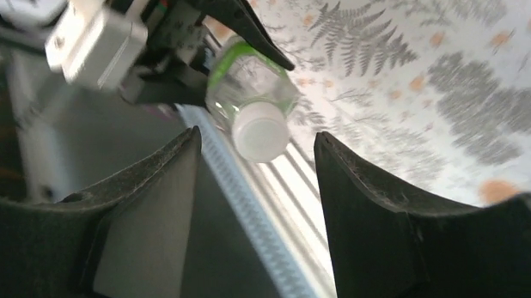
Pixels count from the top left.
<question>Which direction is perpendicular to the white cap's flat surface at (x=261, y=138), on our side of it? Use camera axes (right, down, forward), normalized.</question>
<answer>x=0.11, y=0.46, z=-0.88</answer>
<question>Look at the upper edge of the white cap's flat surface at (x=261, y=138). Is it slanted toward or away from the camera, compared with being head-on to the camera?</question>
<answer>Toward</answer>
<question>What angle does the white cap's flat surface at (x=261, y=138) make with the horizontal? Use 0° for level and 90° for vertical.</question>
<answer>50 degrees</answer>
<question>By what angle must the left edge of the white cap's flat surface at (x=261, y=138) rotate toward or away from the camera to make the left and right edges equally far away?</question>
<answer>Turn it 6 degrees away from the camera</answer>
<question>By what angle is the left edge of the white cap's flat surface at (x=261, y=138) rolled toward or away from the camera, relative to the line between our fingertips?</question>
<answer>6 degrees toward</answer>
